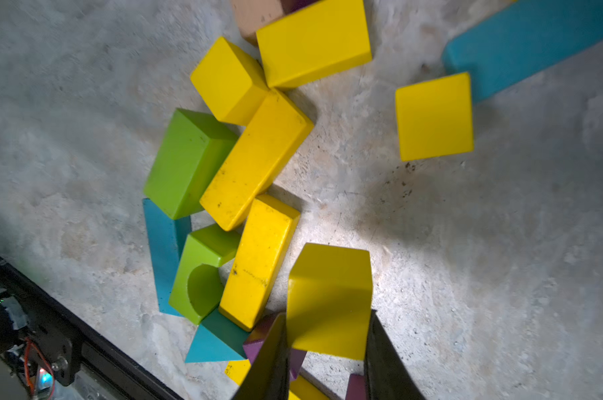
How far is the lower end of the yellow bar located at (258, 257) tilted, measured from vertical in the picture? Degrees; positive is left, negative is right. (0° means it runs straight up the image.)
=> 19
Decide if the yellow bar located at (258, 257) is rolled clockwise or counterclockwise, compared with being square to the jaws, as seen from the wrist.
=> clockwise
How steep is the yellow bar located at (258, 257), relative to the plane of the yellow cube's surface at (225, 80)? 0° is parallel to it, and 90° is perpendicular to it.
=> 2°
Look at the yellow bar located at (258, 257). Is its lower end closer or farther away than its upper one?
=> farther away
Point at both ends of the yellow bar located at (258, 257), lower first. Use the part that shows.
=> (234, 327) and (278, 199)
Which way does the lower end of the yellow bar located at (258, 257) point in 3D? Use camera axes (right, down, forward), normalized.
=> x=-0.36, y=0.89, z=0.29
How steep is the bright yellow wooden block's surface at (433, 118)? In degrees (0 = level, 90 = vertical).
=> 1°
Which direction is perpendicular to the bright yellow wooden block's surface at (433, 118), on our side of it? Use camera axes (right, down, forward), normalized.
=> x=-0.32, y=0.19, z=-0.93
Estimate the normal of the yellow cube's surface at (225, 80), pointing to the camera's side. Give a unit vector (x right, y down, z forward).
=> x=-0.31, y=0.22, z=-0.92
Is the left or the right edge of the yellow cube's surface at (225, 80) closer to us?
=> right
